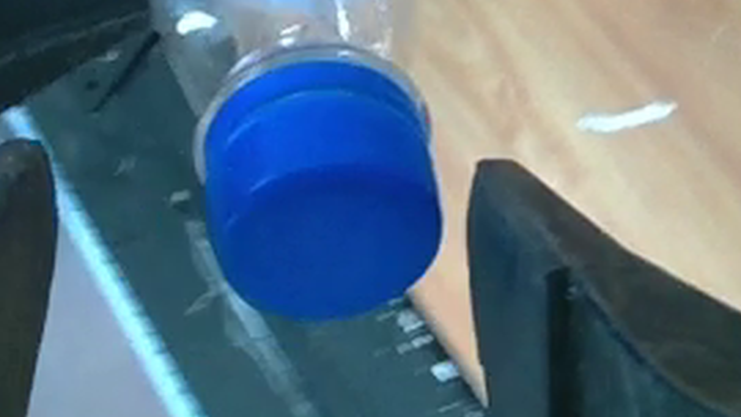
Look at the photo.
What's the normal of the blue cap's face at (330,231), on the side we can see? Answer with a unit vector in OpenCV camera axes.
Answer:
(0.07, 0.62, -0.78)
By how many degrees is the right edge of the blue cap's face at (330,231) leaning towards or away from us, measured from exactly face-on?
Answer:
Away from us by 3 degrees.
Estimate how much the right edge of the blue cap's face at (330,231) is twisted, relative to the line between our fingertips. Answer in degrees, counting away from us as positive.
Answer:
2
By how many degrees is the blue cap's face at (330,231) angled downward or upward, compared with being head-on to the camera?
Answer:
Downward by 40 degrees.
